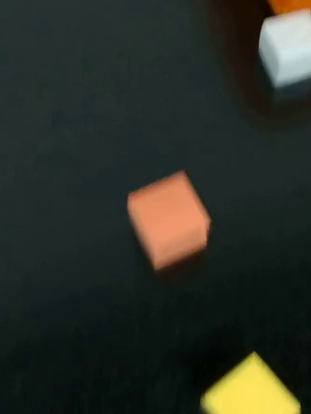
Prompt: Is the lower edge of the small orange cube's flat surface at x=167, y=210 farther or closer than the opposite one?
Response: closer

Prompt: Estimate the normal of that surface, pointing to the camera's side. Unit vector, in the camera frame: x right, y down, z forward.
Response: x=-0.01, y=-0.37, z=-0.93

